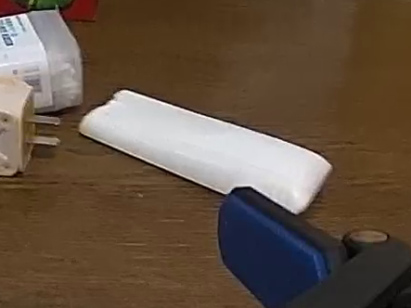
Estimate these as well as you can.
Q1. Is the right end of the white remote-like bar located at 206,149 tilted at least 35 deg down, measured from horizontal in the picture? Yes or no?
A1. no

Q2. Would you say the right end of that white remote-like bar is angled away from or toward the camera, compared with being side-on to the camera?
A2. toward the camera

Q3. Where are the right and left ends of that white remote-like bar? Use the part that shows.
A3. 325,189 and 85,107

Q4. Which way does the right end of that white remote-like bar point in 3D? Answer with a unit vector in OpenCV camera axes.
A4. x=0.88, y=0.31, z=-0.35

